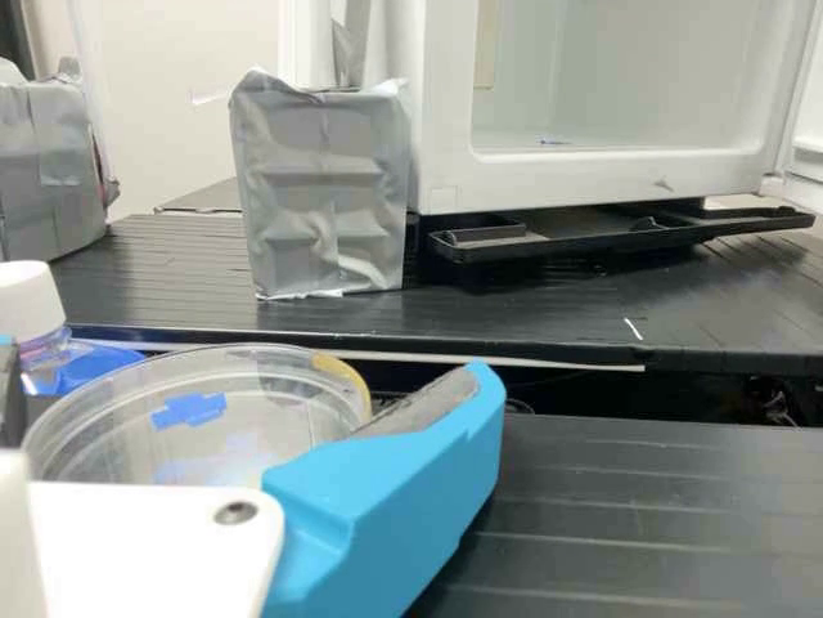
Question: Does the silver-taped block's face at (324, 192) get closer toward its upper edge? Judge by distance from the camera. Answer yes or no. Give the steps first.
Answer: Normal (right, down, forward): [0.21, 0.35, -0.91]
Result: yes

